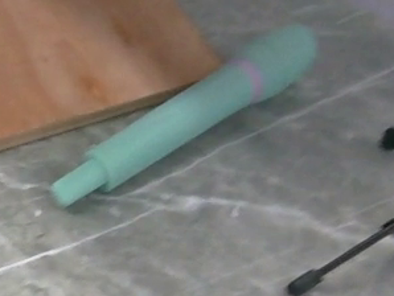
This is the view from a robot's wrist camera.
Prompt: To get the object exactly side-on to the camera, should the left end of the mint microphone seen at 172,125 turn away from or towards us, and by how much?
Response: turn it away from us by 35°

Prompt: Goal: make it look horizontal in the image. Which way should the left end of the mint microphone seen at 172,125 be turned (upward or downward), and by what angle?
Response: turn it up by 32°

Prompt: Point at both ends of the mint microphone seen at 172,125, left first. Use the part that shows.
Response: 54,199 and 314,36

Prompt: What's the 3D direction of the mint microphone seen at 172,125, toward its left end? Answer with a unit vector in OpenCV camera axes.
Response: [-0.71, 0.44, -0.56]

